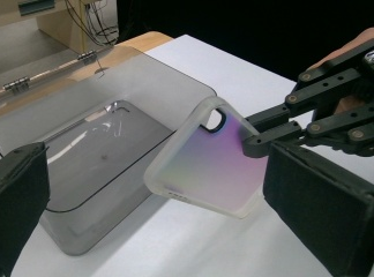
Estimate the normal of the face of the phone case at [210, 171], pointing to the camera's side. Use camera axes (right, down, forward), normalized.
[0.54, 0.52, -0.66]
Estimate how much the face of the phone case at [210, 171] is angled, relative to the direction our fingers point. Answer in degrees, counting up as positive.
-16
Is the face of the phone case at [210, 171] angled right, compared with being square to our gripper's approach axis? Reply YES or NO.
YES
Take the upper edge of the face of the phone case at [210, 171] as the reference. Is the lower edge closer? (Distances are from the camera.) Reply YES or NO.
NO
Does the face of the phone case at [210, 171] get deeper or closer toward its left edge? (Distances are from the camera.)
Closer.
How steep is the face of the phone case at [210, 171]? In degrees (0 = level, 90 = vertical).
78°.
